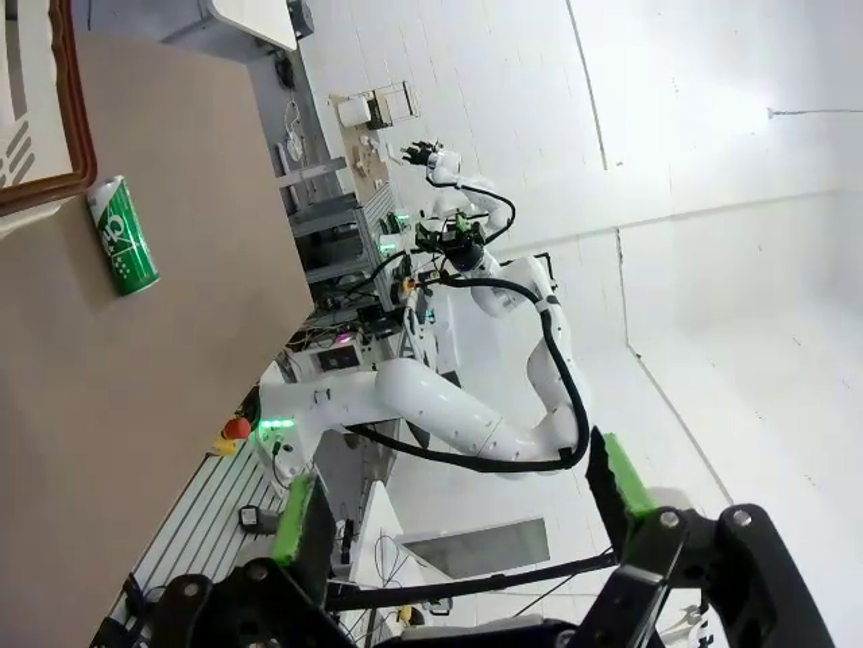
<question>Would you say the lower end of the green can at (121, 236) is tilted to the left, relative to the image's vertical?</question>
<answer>no</answer>
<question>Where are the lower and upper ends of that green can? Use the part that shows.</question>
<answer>(139, 291) and (106, 180)</answer>
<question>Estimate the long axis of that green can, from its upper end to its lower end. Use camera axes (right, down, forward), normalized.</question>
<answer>(0.17, 0.91, 0.38)</answer>
